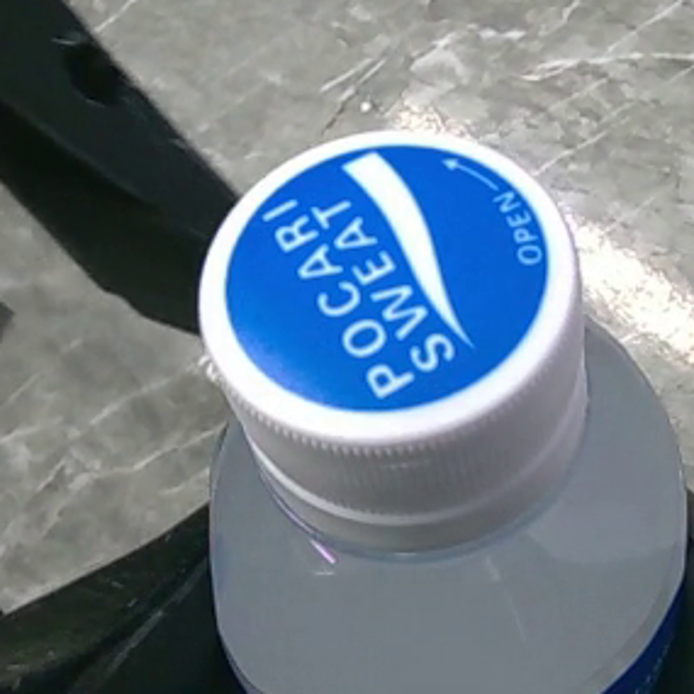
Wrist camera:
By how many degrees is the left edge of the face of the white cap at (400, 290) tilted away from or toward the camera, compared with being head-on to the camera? away by 9°
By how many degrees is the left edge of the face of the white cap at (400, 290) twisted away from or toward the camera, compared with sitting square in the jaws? away by 2°
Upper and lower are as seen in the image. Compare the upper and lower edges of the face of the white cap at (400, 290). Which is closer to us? lower
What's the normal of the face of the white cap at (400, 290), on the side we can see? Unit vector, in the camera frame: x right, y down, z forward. x=-0.17, y=-0.50, z=-0.85
